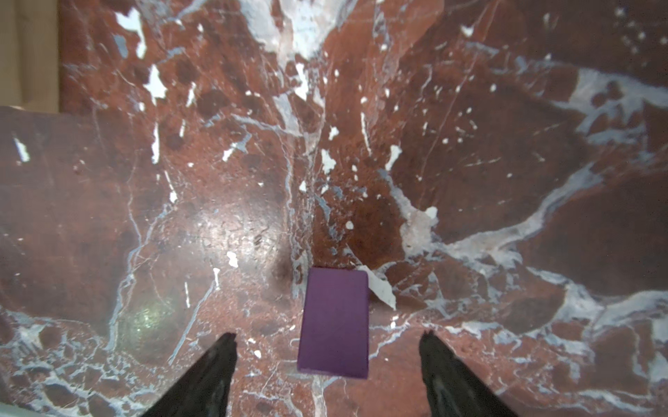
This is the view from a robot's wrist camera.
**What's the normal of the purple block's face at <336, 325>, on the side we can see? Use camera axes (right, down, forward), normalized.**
x=-0.04, y=-0.57, z=-0.82

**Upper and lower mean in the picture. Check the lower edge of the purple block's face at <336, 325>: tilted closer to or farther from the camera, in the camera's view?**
closer

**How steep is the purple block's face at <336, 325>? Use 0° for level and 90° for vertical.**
49 deg

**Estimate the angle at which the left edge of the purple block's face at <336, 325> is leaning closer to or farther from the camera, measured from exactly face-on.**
2 deg farther

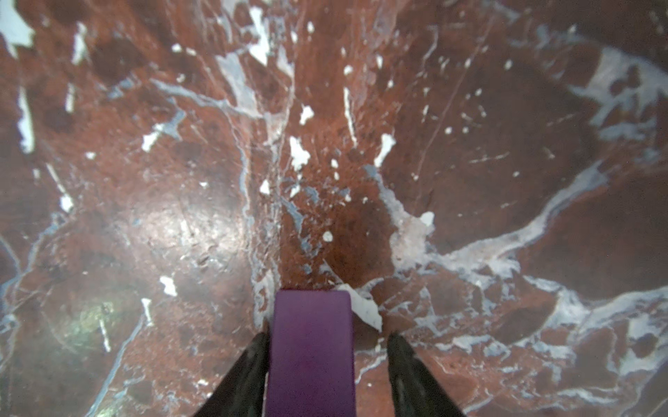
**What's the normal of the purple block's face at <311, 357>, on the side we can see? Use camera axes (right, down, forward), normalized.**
x=0.03, y=-0.43, z=-0.90

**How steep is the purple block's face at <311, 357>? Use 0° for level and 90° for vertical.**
43 deg

